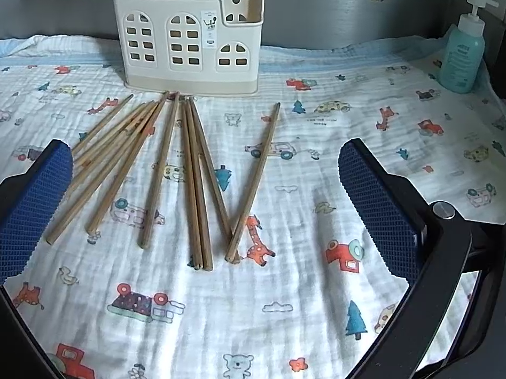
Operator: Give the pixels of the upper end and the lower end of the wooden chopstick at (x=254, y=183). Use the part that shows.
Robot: (x=279, y=102) and (x=226, y=261)
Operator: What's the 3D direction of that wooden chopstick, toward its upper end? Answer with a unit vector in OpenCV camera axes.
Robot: (0.23, -0.74, 0.64)
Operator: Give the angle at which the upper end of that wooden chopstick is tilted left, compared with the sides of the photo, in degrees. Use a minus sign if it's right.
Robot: -18
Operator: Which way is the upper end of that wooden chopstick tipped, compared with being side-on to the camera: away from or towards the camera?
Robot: away from the camera
